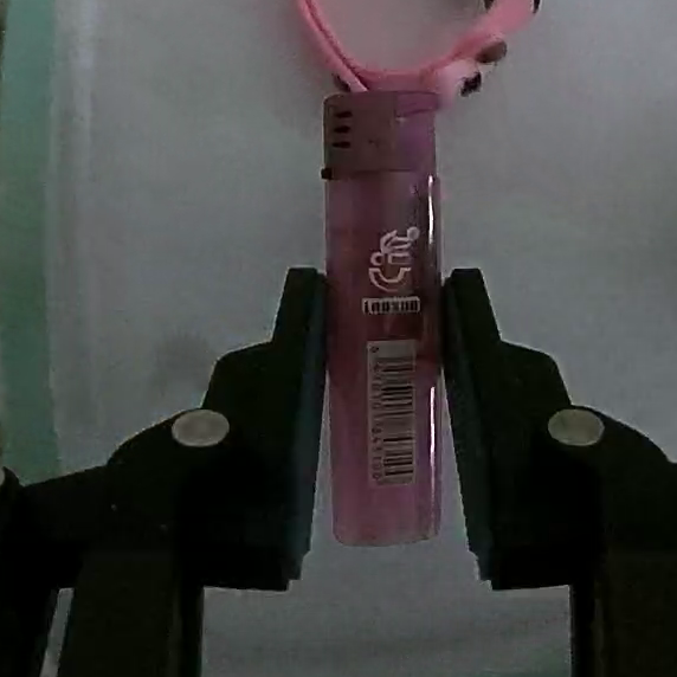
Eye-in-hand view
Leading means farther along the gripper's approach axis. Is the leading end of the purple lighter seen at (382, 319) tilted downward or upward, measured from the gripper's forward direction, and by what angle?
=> 69 degrees upward
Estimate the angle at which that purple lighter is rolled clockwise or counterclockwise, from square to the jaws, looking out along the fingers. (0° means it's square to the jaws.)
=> 1 degree counterclockwise
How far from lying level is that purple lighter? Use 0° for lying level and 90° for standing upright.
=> 10 degrees
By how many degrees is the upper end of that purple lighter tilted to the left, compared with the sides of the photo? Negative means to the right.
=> 1
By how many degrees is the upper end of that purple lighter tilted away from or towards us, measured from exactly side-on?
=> 13 degrees towards us
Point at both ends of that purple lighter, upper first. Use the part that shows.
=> (379, 91) and (385, 545)
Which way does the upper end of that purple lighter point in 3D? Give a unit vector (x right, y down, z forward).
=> [-0.02, -0.97, -0.22]
